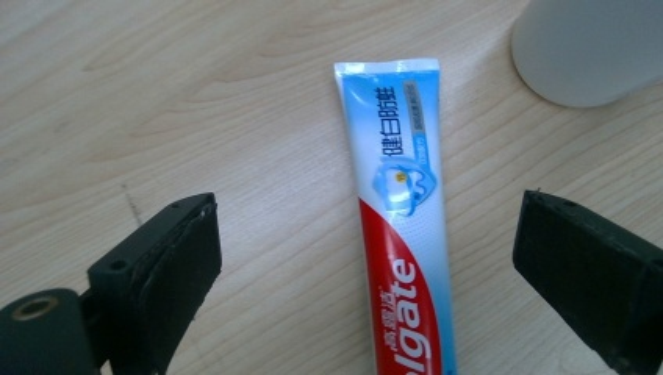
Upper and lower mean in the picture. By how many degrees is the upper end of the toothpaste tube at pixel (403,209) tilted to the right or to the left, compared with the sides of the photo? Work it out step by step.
Ends: upper (388,55); lower (418,374)
Result: 5° to the left

